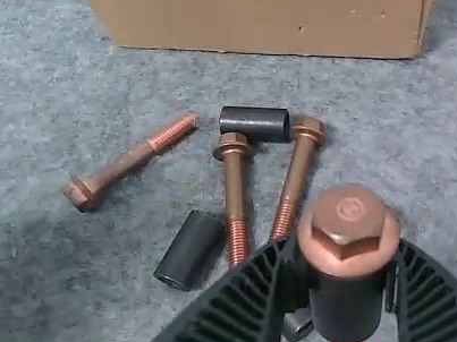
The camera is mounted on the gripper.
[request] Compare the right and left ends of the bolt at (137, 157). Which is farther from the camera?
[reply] right
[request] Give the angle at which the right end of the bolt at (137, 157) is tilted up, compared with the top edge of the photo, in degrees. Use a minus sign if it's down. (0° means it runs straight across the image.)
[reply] 34
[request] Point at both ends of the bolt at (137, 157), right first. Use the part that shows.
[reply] (196, 116) and (71, 201)
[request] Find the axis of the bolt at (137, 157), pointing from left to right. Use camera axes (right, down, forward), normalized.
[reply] (0.76, -0.60, 0.26)
